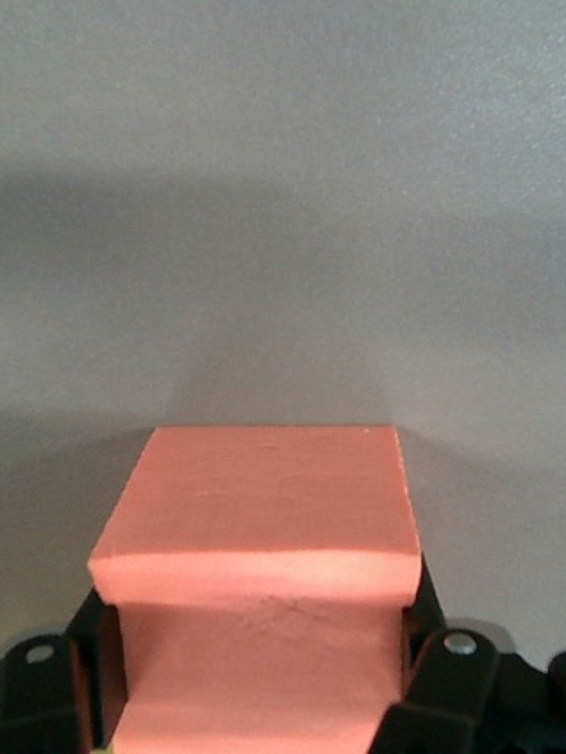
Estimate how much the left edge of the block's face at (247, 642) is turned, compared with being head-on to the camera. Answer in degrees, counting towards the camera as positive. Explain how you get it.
Normal (right, down, forward): (-0.05, 0.23, -0.97)
Result: -6
